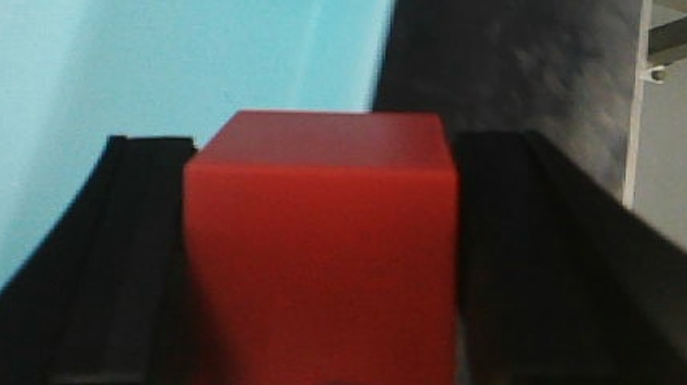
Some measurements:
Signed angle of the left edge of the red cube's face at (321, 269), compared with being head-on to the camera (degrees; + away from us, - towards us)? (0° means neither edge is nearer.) -4
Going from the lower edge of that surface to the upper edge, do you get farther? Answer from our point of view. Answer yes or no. no
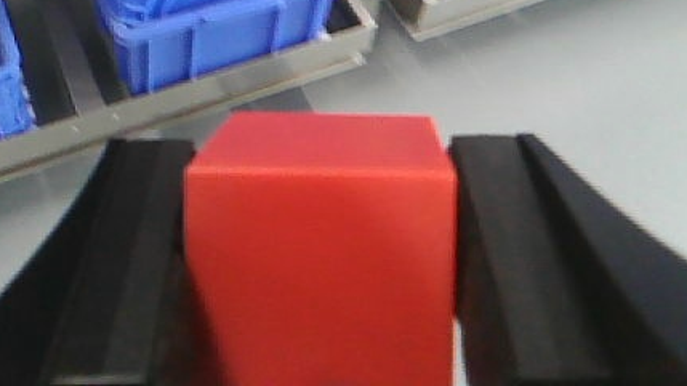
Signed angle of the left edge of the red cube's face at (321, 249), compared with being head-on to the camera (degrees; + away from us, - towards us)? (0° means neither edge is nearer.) -7
